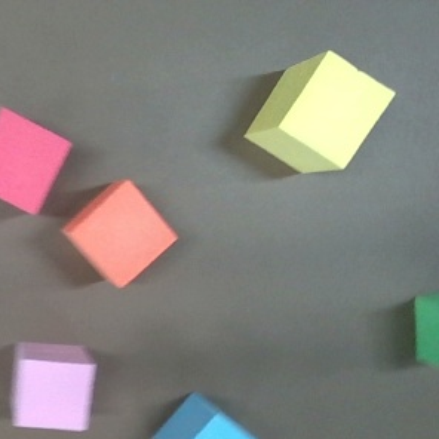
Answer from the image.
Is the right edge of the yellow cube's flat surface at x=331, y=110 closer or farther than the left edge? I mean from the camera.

Farther.

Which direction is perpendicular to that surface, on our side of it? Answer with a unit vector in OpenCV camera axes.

(0.36, 0.03, -0.93)

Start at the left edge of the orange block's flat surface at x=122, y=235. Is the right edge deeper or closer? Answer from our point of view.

Deeper.

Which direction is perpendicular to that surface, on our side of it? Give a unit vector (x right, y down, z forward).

(0.37, 0.04, -0.93)

